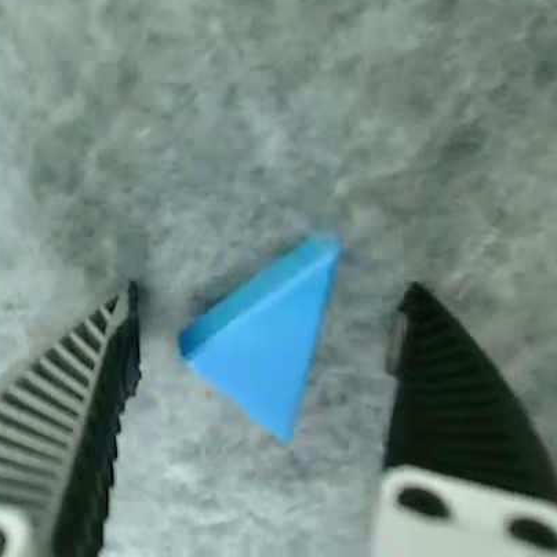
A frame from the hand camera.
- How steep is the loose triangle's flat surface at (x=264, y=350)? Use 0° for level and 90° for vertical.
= 6 degrees
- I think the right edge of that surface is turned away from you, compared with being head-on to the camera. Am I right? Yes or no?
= Yes
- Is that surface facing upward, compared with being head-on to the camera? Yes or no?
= No
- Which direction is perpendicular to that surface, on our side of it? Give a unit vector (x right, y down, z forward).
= x=0.26, y=0.57, z=-0.78
